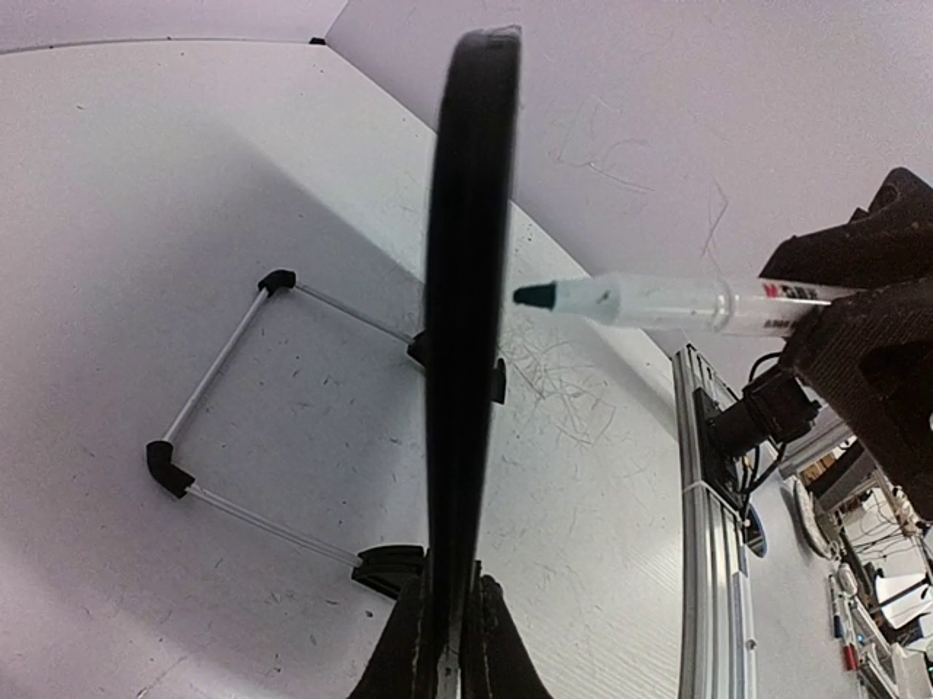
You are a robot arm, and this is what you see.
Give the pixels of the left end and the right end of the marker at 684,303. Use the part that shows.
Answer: 513,298 and 855,311
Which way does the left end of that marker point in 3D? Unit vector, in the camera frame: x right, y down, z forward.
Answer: x=-0.99, y=0.00, z=-0.14
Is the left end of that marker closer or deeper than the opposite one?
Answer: closer
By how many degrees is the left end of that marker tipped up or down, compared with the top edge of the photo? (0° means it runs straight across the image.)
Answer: up by 2 degrees
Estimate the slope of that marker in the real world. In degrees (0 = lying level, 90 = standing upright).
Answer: 31 degrees
